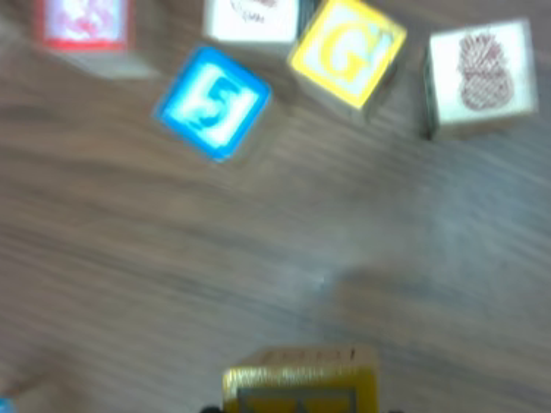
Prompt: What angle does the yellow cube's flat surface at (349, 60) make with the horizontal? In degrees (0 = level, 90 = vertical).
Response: 2 degrees.

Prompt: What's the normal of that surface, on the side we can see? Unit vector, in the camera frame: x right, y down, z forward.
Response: (-0.25, -0.02, -0.97)

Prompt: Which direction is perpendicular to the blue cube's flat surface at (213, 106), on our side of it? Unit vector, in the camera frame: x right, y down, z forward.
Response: (-0.27, -0.05, -0.96)

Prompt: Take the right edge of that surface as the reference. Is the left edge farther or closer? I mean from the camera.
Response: Farther.

